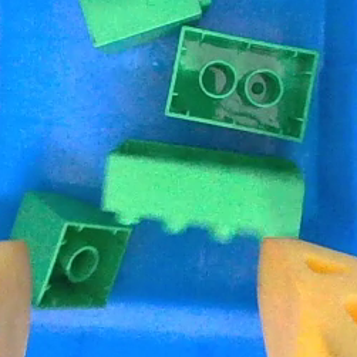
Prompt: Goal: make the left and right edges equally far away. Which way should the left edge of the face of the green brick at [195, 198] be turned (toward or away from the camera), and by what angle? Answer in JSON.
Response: {"turn": "toward", "degrees": 3}

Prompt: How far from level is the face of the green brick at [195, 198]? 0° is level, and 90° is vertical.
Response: 2 deg

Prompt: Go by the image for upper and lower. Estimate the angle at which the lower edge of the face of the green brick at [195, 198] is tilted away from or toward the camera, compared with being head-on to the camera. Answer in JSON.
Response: {"direction": "away", "degrees": 10}

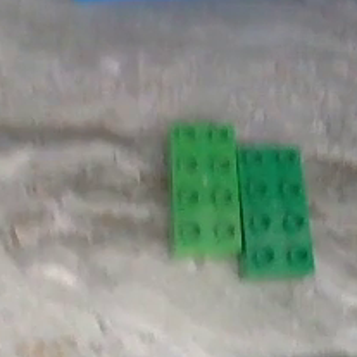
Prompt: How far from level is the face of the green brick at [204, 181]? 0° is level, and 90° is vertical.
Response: 1 deg

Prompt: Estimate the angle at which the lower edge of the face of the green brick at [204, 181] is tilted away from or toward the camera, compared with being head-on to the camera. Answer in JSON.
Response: {"direction": "toward", "degrees": 18}

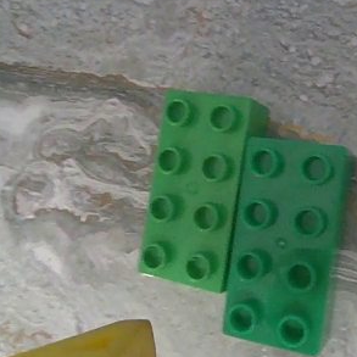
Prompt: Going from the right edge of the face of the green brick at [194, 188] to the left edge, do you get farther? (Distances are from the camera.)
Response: Yes

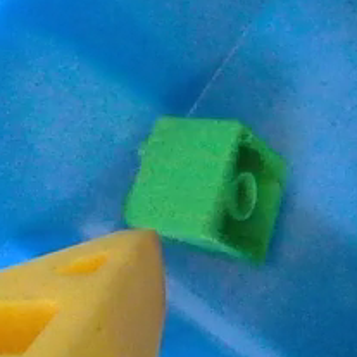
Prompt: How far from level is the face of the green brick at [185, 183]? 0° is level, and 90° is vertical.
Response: 13 deg

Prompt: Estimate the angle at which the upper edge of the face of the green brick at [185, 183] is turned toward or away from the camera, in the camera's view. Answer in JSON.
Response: {"direction": "away", "degrees": 16}

